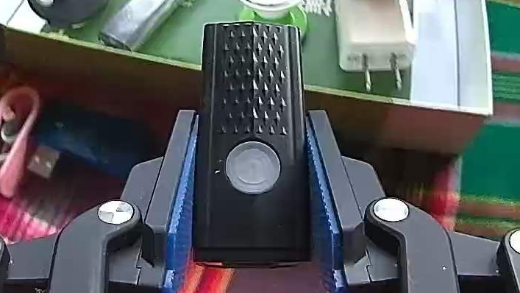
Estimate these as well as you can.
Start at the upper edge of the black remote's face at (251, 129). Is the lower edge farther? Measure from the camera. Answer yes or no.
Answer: No.
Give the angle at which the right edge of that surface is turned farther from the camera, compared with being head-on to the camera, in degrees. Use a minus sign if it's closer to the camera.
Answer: -1
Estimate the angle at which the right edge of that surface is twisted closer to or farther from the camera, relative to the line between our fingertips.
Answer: 2° closer.
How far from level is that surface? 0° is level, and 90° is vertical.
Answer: 9°.
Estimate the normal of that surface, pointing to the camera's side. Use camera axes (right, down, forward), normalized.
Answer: [-0.01, -0.28, -0.96]
